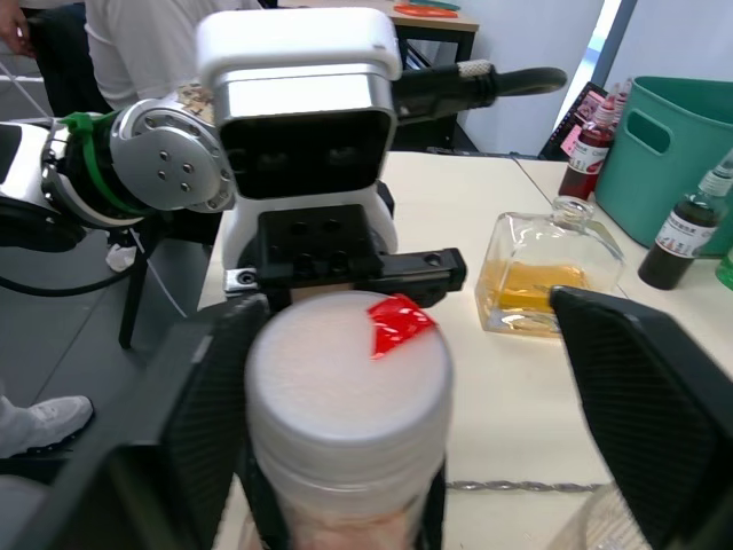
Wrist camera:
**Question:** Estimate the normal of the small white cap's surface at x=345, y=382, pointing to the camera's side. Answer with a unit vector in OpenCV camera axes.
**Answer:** [0.03, -0.75, -0.66]

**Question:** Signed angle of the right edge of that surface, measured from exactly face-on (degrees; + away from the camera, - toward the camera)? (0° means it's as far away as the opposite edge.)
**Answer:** 0

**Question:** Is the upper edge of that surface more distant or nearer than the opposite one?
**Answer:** More distant

